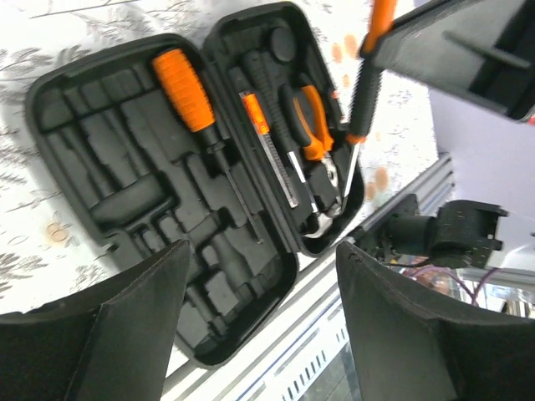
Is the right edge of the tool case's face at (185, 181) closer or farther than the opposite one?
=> Farther.
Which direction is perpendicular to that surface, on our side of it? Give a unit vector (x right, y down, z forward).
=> x=0.64, y=0.02, z=-0.77
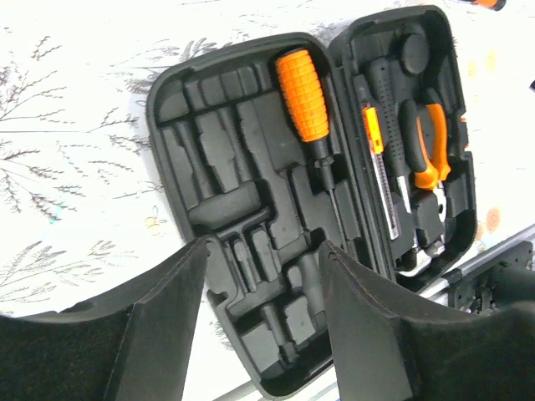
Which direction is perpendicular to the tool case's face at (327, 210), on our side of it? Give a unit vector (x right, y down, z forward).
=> x=0.49, y=0.11, z=-0.87
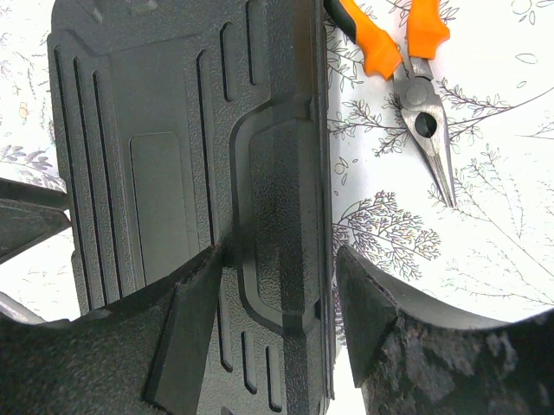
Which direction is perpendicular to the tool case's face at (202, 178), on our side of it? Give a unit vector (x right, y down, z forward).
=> x=-0.42, y=0.15, z=-0.89
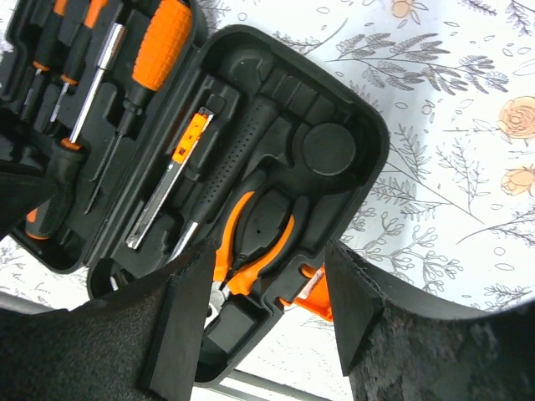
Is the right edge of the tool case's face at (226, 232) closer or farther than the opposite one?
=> Closer.
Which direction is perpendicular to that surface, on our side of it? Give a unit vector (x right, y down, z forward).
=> x=-0.25, y=0.13, z=-0.96
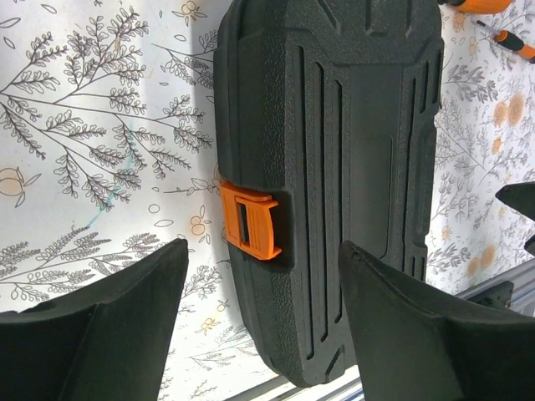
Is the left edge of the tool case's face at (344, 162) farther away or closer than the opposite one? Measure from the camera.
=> Closer.
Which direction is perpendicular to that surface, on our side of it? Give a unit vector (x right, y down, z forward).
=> x=0.51, y=0.22, z=-0.83
